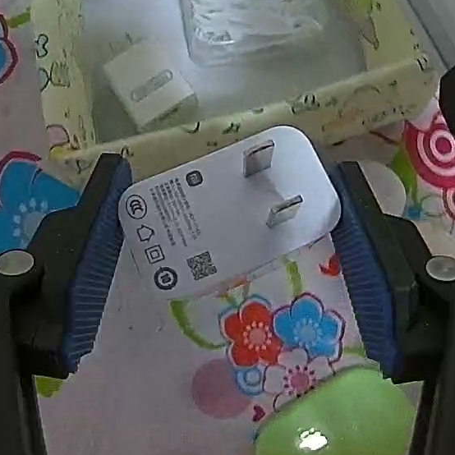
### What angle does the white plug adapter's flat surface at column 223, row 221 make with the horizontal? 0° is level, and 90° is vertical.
3 degrees

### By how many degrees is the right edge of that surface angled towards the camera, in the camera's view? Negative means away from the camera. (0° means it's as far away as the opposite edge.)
0

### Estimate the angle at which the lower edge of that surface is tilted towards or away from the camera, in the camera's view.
Towards by 6 degrees

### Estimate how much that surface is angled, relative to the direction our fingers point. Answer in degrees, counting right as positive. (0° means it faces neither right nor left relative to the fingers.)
-1

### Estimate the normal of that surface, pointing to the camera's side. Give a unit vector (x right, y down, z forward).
[0.01, -0.08, -1.00]

